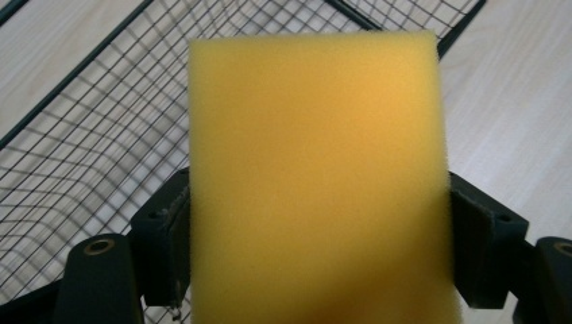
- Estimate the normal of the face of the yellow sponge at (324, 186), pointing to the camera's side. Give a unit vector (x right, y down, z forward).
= [0.02, -0.05, -1.00]
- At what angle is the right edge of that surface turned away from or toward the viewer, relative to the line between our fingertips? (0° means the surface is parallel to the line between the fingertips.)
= Away by 1 deg
